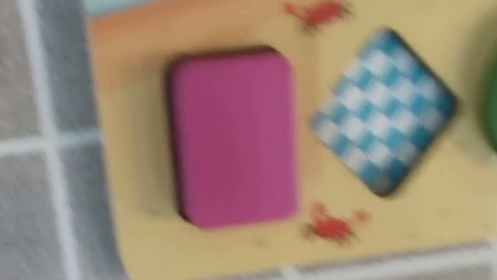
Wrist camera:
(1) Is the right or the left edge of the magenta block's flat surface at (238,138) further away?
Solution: Right
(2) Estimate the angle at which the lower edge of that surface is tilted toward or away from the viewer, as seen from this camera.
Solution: Away by 11 deg
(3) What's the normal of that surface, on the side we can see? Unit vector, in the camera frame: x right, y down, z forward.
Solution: (0.17, 0.18, -0.97)
